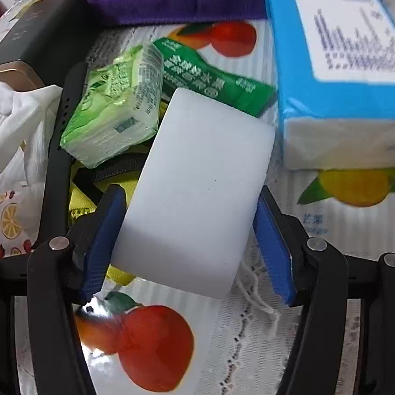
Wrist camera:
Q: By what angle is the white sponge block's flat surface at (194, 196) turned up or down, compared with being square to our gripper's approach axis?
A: Up by 34 degrees
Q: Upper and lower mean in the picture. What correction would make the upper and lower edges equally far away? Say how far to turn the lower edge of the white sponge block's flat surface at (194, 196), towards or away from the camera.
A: Turn it away from the camera by 3 degrees
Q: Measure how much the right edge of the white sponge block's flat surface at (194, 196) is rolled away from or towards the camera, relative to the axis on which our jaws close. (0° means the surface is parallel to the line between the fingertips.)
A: Away from the camera by 6 degrees
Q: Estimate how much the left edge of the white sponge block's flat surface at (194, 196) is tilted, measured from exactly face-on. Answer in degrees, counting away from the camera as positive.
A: -8
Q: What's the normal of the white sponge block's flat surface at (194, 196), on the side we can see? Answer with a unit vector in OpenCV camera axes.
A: x=0.15, y=-0.06, z=-0.99
